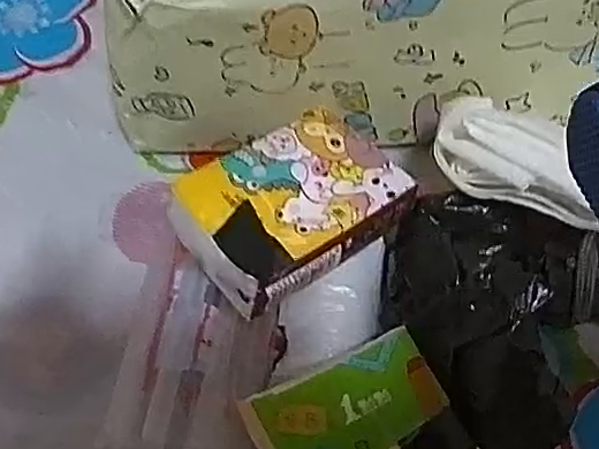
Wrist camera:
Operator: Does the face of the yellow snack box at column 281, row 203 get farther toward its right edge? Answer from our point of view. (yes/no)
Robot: yes
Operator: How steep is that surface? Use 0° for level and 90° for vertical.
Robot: 11 deg
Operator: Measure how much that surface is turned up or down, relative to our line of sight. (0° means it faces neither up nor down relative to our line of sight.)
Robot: up by 29 deg
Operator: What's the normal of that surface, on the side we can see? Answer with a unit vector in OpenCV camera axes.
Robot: (0.25, -0.44, -0.86)
